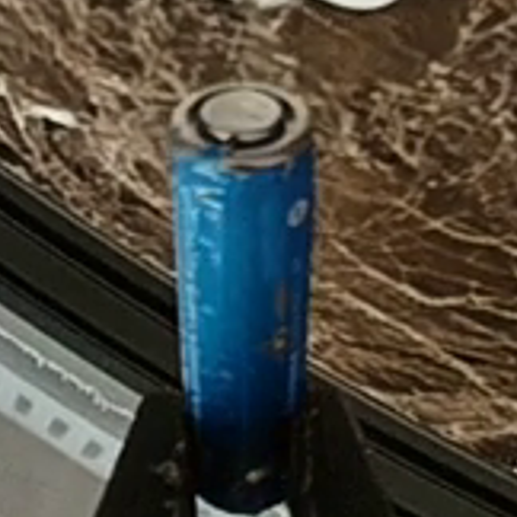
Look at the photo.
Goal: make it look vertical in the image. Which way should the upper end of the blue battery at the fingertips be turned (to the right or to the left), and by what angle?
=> turn it left by 1 deg
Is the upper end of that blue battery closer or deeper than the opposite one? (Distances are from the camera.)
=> closer
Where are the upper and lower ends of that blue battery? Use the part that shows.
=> (246, 84) and (235, 512)
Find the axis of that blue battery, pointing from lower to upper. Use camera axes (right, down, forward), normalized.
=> (0.03, -0.73, -0.68)
